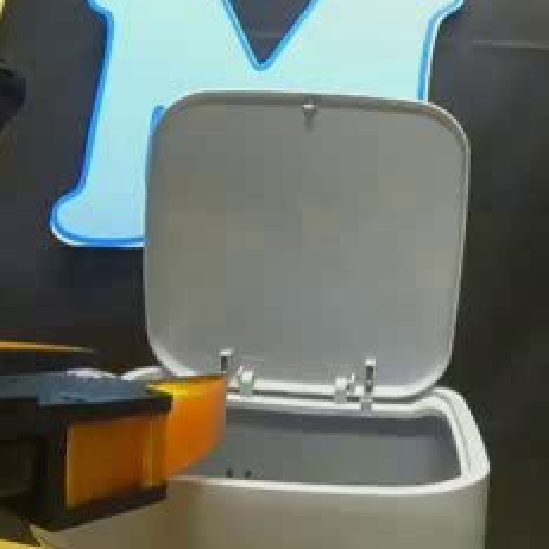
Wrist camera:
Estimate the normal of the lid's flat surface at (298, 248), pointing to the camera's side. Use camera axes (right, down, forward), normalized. (-0.12, 0.20, -0.97)
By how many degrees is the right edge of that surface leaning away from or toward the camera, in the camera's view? 6° toward
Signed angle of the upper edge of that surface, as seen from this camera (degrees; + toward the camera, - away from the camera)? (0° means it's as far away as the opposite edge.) 9
